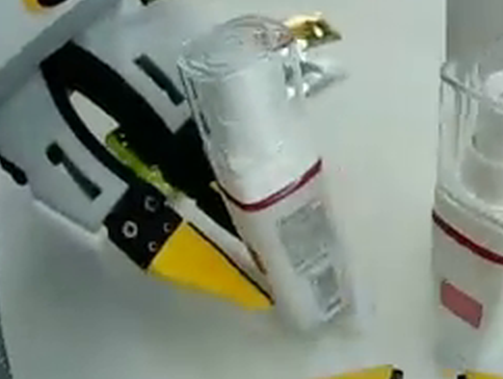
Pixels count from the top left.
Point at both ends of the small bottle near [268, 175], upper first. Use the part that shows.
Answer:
[222, 23] and [328, 323]
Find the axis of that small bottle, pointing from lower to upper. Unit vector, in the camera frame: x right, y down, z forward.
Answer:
x=-0.31, y=-0.74, z=-0.60
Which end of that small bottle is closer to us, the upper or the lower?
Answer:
the upper end
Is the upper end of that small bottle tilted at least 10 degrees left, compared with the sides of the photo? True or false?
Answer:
true
